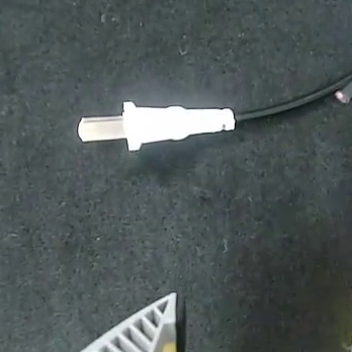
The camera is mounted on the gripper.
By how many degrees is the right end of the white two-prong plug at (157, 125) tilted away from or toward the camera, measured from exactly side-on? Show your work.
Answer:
Ends: right (236, 119); left (77, 130)
Axis, left to right (right, down, forward): x=1.00, y=-0.09, z=0.04
Result: 1 degree away from the camera.
